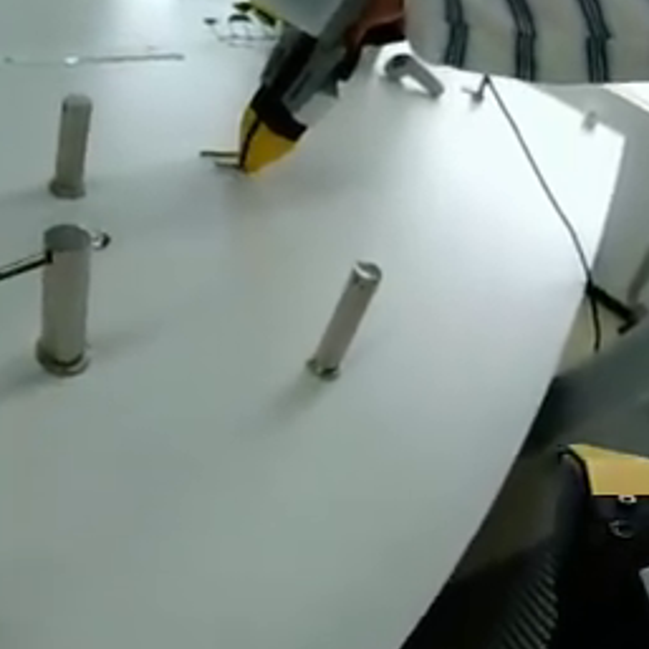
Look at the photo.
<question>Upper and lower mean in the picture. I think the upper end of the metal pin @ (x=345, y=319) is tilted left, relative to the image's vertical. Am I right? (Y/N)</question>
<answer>N</answer>
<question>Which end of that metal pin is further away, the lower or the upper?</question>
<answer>the lower end</answer>
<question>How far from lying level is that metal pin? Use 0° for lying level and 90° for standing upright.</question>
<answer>89 deg</answer>
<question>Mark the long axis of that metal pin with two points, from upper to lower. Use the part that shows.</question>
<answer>(x=370, y=263) and (x=319, y=376)</answer>
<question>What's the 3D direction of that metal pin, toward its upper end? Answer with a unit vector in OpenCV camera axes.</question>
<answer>[0.31, -0.73, -0.61]</answer>
